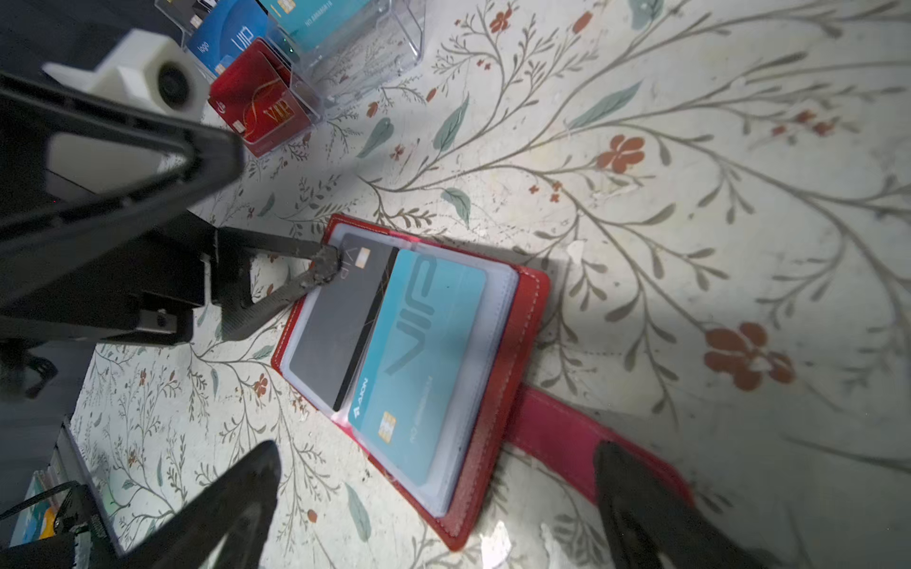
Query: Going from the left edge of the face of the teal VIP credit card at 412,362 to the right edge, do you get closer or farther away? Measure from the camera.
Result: Closer.
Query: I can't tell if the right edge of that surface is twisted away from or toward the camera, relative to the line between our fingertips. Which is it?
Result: Toward.
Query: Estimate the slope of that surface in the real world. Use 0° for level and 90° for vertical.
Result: 3°.
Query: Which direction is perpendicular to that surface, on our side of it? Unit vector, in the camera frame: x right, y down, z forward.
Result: [-0.55, -0.21, -0.81]
